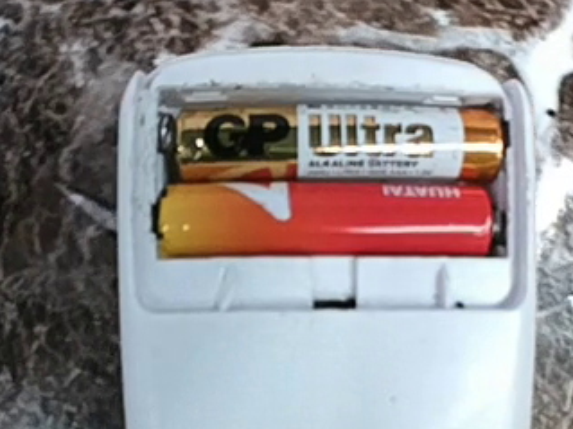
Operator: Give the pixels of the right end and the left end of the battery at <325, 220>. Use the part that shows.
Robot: <493, 220> and <157, 225>
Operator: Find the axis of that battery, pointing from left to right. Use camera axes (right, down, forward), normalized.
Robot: x=1.00, y=-0.02, z=0.02
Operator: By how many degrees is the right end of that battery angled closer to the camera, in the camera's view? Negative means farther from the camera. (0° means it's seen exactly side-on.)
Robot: -5
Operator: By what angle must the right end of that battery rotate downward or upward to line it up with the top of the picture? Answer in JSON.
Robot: {"turn": "down", "degrees": 1}
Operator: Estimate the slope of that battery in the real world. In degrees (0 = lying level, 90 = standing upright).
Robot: 2 degrees
